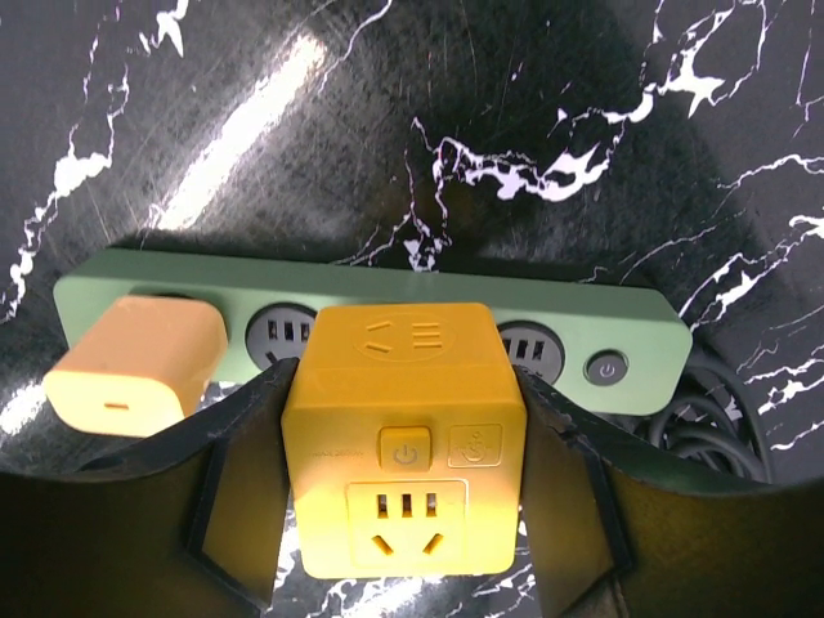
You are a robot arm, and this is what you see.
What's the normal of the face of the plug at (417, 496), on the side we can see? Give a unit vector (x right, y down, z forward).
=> (0.02, 0.32, -0.95)
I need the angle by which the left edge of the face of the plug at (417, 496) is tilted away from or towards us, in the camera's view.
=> 2° towards
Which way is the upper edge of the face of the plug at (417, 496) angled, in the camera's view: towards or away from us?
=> towards
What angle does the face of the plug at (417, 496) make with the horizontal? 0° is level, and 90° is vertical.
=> 10°
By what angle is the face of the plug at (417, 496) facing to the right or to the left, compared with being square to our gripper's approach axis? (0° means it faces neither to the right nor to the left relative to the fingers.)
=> 2° right
